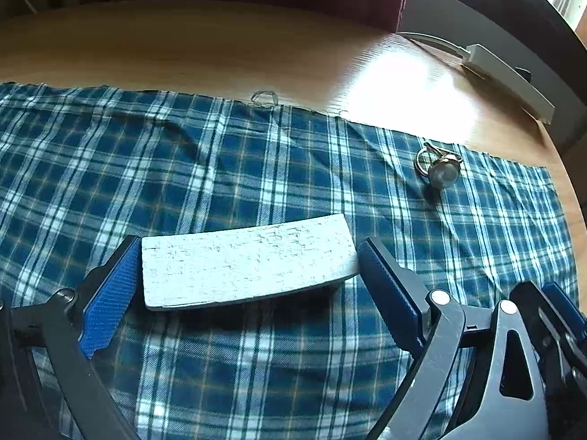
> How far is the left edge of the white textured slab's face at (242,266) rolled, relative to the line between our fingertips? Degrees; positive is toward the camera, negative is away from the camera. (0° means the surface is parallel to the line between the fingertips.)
2
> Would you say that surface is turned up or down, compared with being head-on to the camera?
Up.
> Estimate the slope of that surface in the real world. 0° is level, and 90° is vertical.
4 degrees.
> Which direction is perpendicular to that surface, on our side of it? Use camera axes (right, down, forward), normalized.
(0.17, -0.44, -0.88)
